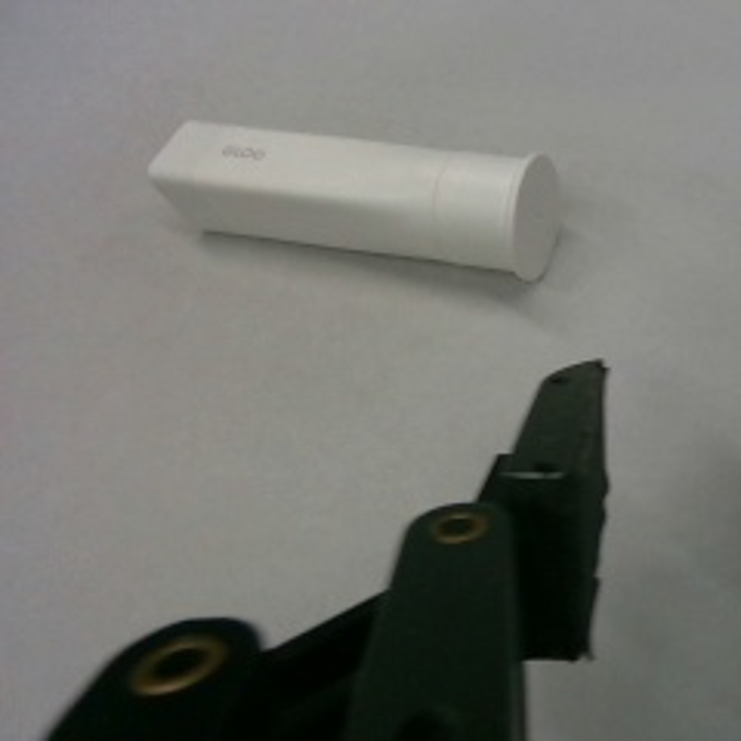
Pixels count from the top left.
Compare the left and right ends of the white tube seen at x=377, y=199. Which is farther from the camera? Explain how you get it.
Ends: right x=562, y=223; left x=149, y=168
Axis, left to right (right, down, forward): x=0.83, y=0.17, z=-0.53
Result: Left.
